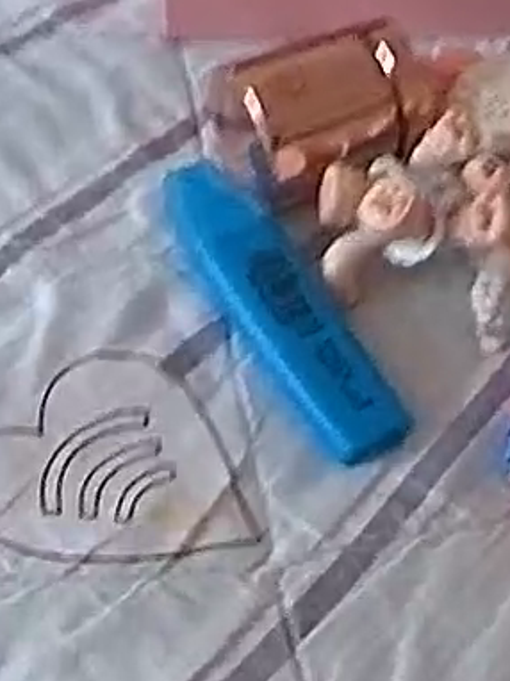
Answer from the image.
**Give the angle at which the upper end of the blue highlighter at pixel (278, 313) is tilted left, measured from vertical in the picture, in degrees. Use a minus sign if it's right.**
36

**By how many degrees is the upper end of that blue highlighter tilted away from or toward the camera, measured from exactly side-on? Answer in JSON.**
{"direction": "away", "degrees": 28}

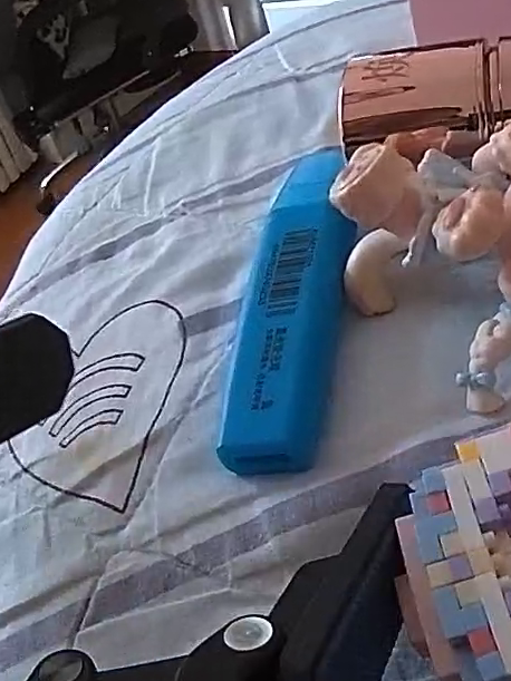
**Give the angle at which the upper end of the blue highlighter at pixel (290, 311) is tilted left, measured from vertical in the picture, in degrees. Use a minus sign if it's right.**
-9

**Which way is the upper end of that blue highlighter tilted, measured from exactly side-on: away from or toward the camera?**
Away.

